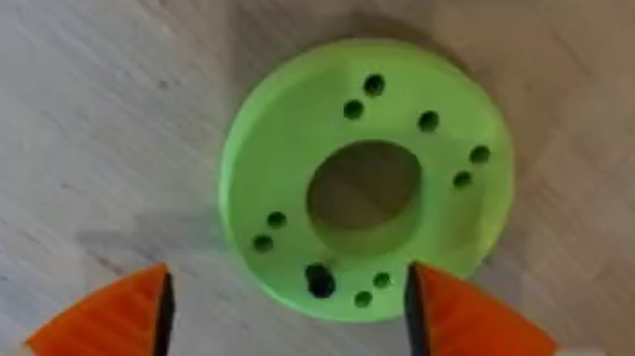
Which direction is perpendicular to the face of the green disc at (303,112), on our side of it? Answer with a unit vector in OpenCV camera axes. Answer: [0.13, 0.41, -0.90]
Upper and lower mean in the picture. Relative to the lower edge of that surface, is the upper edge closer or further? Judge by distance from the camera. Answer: Closer.
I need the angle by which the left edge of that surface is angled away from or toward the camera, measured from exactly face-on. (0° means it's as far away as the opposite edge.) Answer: Toward by 7 deg.
